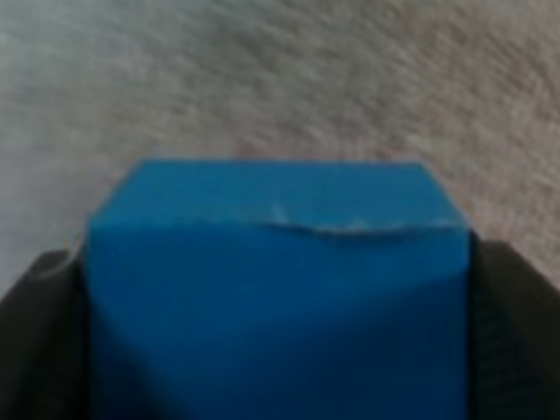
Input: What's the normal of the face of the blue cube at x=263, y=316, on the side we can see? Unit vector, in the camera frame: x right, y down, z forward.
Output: x=0.02, y=0.15, z=-0.99
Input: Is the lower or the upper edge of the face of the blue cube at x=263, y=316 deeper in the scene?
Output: Lower.
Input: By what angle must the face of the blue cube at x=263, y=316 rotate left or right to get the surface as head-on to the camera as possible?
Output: 0°.
